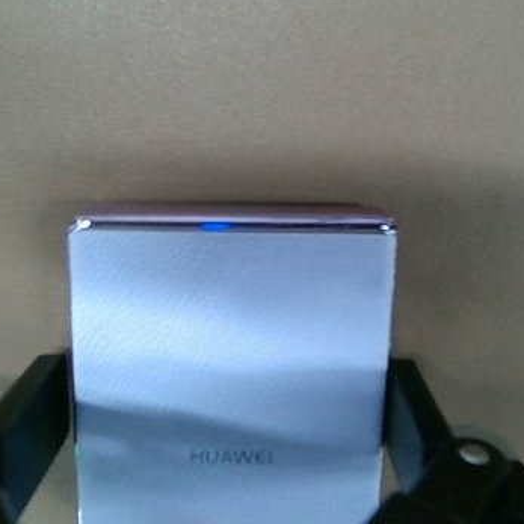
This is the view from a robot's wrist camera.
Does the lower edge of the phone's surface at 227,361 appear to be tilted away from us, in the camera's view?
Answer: Yes.
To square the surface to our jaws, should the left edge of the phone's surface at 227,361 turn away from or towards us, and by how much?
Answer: Turn it away from us by 1 deg.
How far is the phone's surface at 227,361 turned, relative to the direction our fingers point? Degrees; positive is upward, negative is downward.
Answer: -1
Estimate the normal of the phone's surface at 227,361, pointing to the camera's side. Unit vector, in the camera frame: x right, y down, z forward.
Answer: (0.01, 0.30, -0.95)
